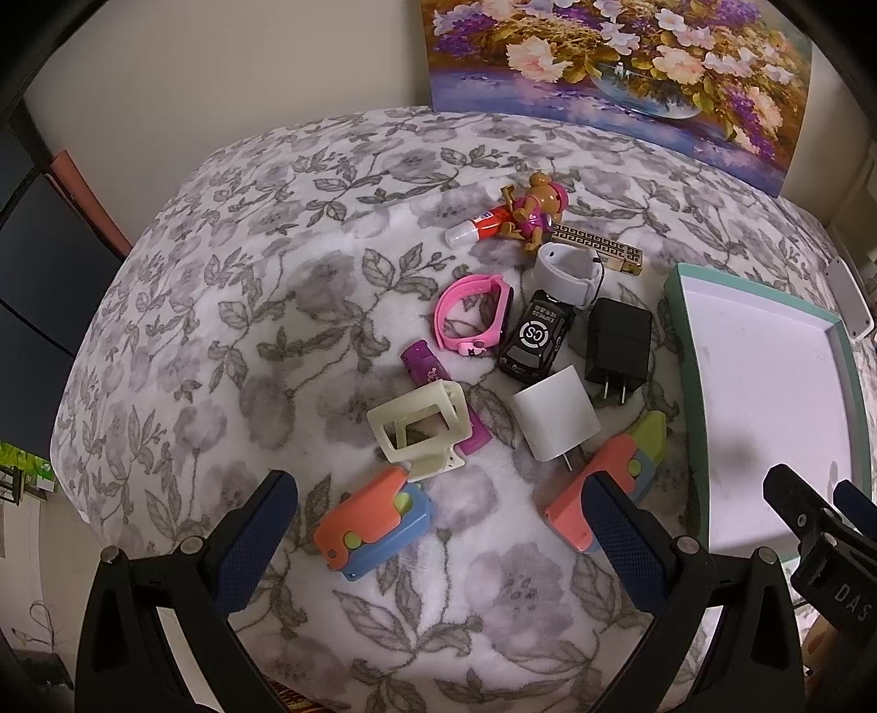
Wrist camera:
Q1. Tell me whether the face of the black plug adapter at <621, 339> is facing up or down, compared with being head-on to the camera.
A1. up

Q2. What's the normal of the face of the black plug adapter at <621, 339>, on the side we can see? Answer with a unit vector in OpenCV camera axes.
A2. x=-0.13, y=-0.33, z=-0.94

